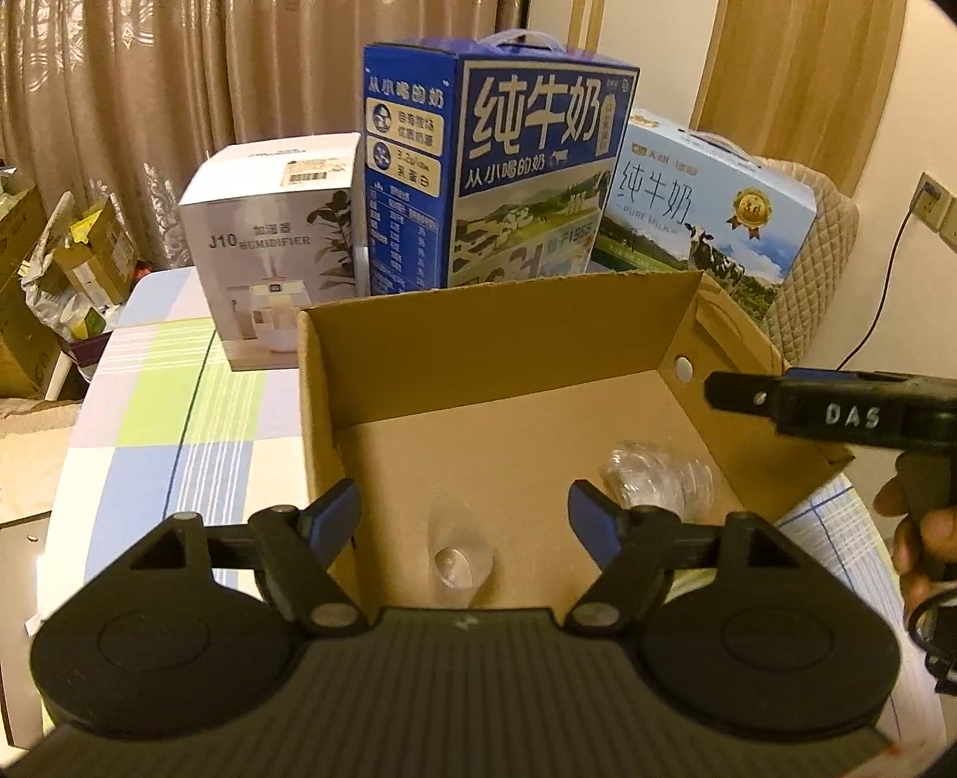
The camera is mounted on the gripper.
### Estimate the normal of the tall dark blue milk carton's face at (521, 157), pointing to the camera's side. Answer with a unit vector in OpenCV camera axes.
[0.71, 0.57, -0.42]

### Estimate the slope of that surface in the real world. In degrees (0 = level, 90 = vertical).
89 degrees

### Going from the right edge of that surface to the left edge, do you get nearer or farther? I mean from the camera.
nearer

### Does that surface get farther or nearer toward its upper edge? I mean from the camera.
nearer

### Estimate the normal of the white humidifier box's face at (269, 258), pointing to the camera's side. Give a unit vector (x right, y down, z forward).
[0.16, 0.75, -0.64]

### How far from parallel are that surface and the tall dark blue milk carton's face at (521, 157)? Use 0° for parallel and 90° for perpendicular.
36 degrees

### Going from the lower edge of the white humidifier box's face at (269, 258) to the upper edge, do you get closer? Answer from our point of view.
yes

